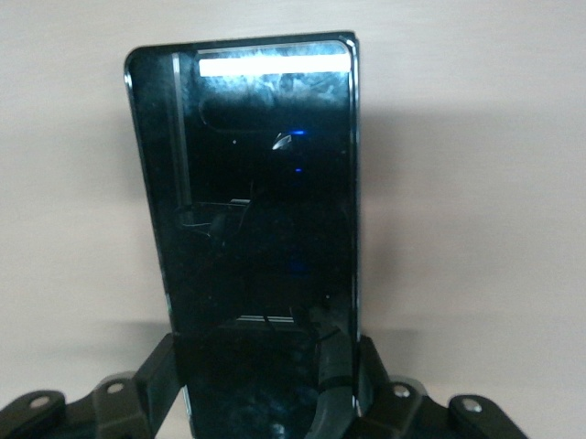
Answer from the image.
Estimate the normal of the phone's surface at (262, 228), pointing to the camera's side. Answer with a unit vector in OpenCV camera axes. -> [-0.10, 0.30, -0.95]
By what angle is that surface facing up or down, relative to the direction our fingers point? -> 11 degrees down.
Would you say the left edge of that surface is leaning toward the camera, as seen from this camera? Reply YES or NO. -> NO
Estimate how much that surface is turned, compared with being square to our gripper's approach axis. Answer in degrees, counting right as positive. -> -6
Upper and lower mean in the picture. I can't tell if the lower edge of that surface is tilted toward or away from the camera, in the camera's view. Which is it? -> Away from the camera.
